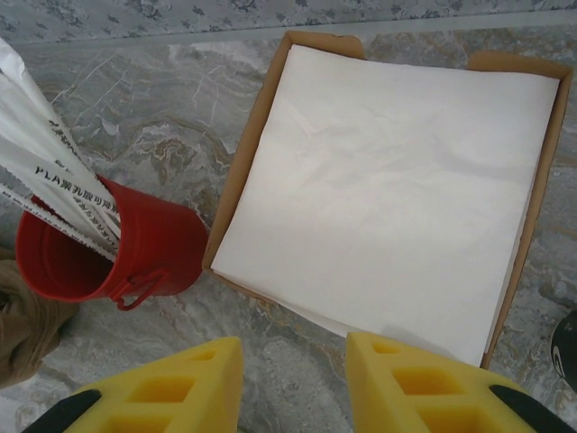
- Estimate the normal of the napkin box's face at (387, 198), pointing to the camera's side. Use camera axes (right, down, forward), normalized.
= [-0.31, -0.20, -0.93]
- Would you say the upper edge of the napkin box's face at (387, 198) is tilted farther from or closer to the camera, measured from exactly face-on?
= Farther from the camera
